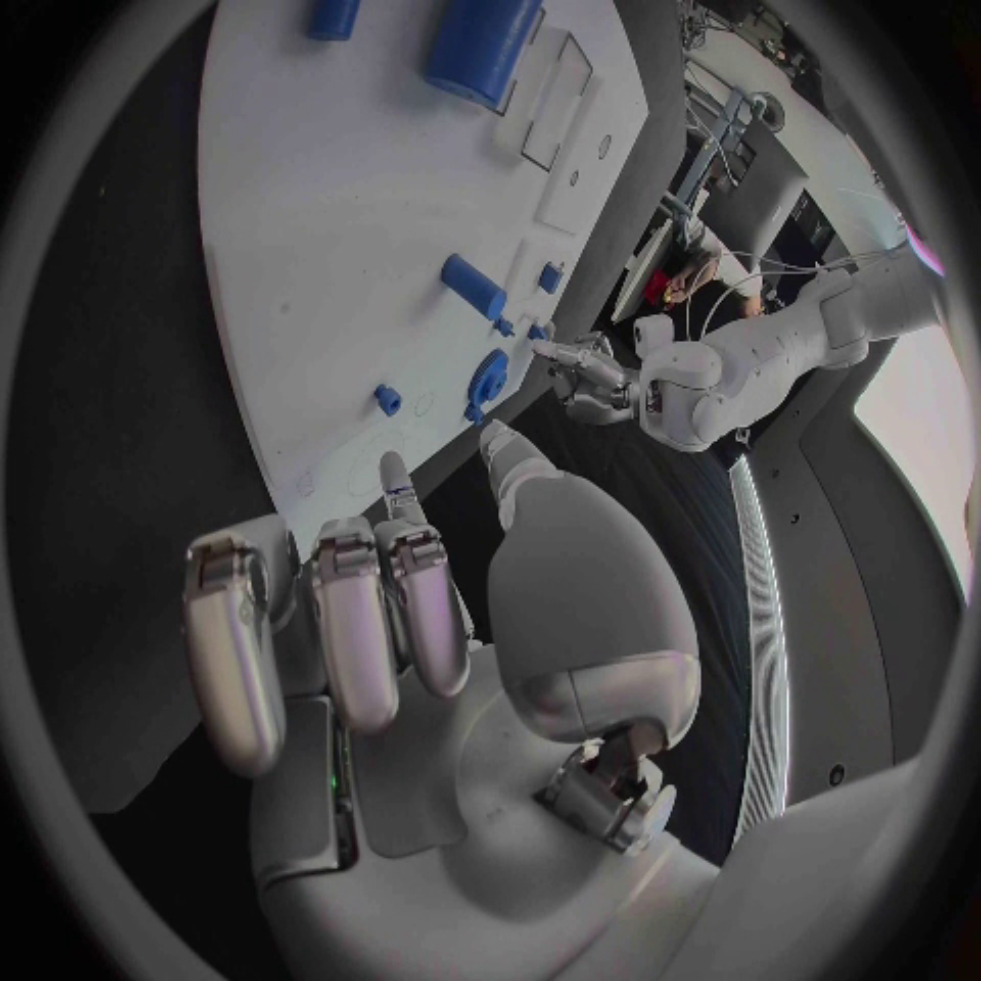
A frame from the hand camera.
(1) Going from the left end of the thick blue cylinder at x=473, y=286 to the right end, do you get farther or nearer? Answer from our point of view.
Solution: Nearer
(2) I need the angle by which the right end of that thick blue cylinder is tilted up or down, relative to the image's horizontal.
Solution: Down by 38 deg
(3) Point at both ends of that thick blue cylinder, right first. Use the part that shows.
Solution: x=501, y=309 and x=444, y=264
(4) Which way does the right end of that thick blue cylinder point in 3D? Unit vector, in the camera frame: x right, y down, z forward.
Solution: (0.73, 0.67, -0.13)
